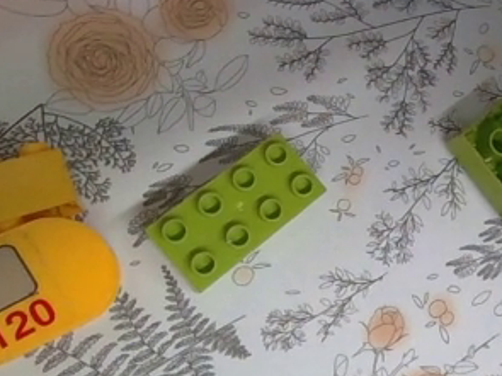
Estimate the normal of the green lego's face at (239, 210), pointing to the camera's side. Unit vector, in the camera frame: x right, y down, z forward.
(0.10, -0.17, -0.98)
